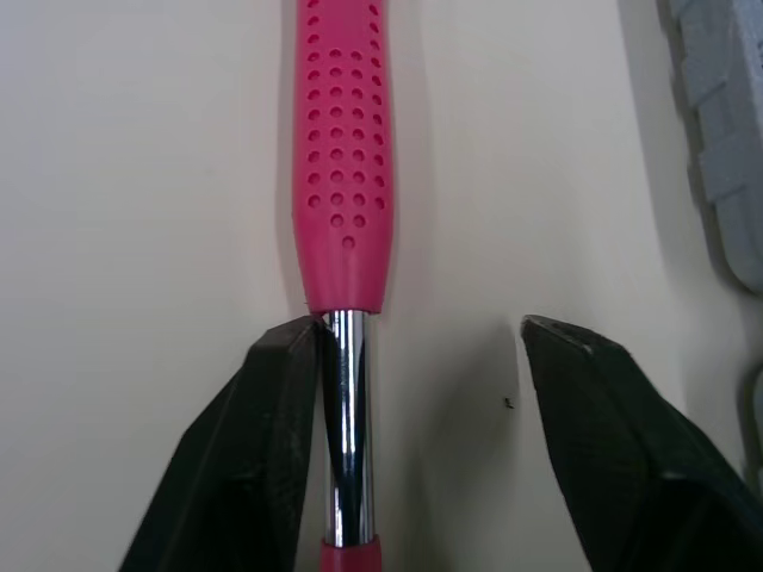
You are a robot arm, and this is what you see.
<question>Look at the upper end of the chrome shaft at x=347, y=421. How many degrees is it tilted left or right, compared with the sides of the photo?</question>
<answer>2 degrees left</answer>
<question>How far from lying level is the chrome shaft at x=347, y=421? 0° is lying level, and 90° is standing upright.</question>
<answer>5 degrees</answer>
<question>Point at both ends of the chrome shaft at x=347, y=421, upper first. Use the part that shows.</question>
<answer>x=343, y=310 and x=351, y=546</answer>
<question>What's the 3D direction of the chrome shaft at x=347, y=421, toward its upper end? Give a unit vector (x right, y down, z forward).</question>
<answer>[-0.04, -0.99, 0.10]</answer>
